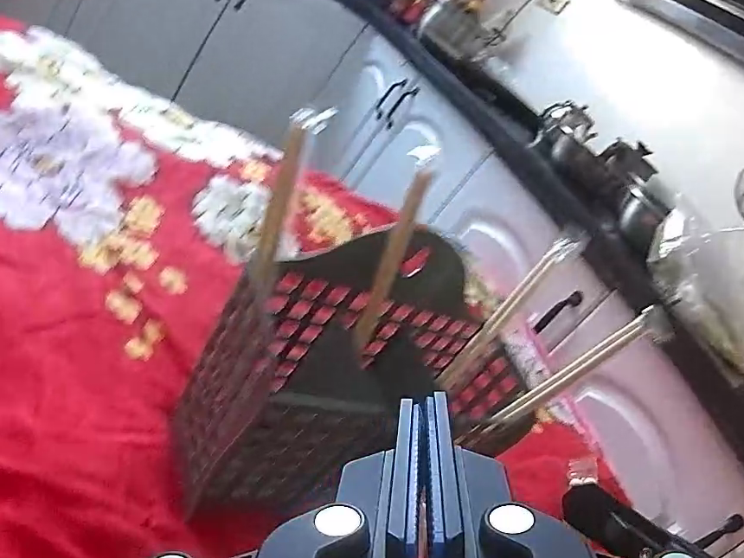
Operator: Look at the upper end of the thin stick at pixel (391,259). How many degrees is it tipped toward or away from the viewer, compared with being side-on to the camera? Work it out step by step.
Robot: Ends: upper (427,166); lower (356,352)
Axis, lower to upper (right, down, forward): x=0.34, y=-0.91, z=-0.23
Result: 11° toward the viewer
